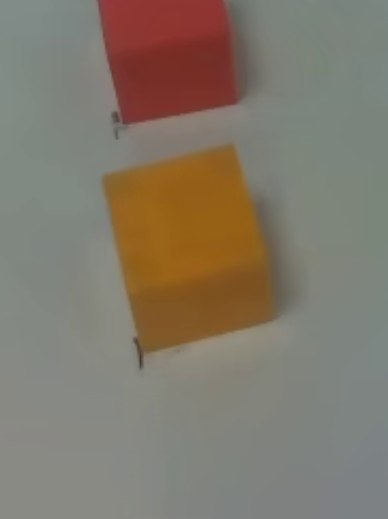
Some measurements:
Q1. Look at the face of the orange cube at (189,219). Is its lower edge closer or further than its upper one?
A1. closer

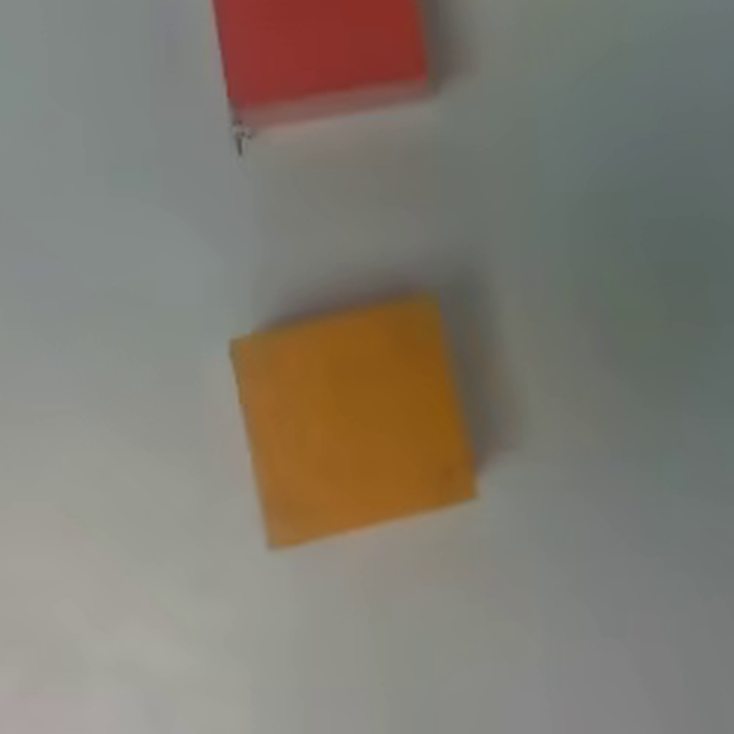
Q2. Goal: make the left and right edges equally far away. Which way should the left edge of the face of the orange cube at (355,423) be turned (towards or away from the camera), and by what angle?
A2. turn it away from the camera by 1 degree

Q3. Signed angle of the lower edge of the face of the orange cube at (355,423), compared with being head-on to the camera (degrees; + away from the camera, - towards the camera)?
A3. -1

